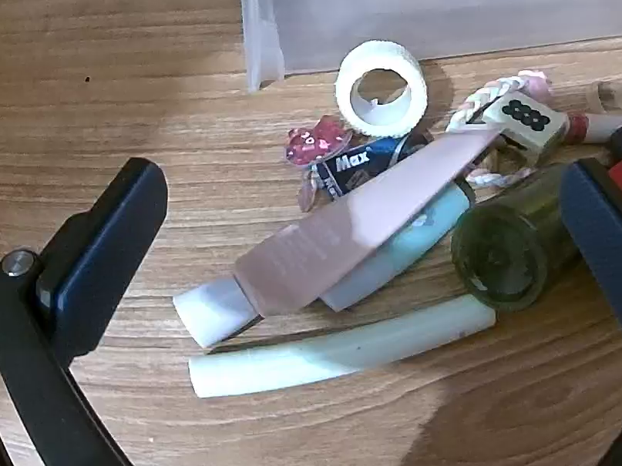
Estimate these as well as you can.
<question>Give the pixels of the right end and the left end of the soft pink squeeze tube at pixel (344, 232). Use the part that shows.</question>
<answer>(493, 122) and (188, 328)</answer>
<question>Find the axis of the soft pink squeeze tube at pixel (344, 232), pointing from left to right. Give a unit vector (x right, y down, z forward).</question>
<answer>(0.81, -0.55, 0.19)</answer>
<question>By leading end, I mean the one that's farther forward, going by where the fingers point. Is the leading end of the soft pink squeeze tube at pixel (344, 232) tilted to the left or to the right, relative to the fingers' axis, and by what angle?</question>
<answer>54° right.</answer>
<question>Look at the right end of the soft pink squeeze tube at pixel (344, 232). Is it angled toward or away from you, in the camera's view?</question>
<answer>Away.</answer>
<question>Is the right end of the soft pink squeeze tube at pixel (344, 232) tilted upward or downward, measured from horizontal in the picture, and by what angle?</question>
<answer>34° up.</answer>
